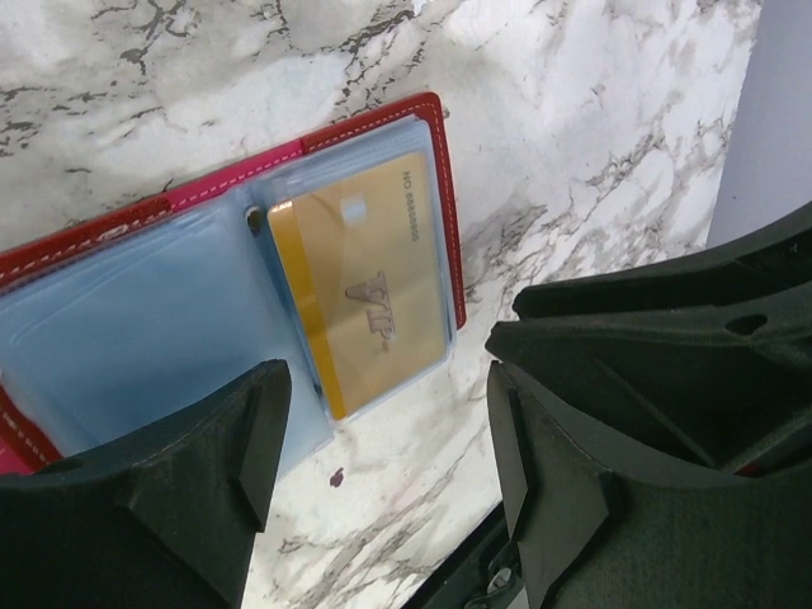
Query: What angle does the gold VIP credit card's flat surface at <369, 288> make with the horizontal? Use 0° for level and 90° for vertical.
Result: 3°
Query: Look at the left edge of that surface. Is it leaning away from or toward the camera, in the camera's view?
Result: toward
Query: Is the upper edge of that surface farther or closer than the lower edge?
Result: closer
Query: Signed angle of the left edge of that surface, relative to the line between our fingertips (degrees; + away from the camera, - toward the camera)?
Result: -40
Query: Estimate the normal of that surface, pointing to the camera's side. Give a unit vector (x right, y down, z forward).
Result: [0.64, 0.34, -0.69]
